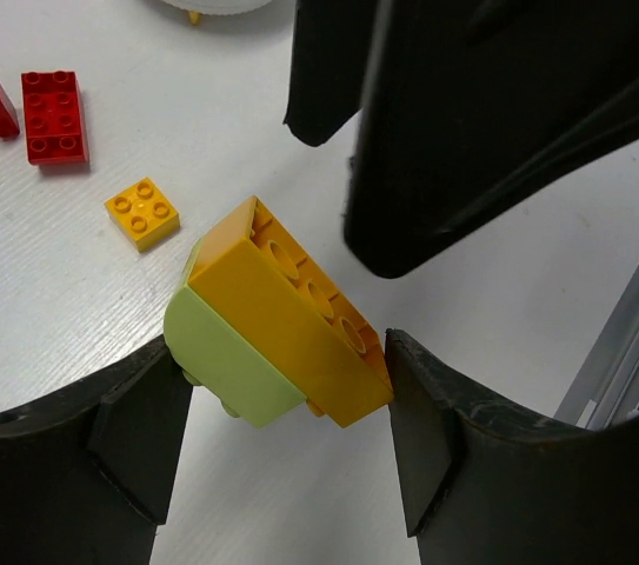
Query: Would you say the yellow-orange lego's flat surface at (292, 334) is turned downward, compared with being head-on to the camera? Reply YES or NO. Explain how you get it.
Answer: Normal (right, down, forward): [0.09, 0.44, -0.90]
Result: YES
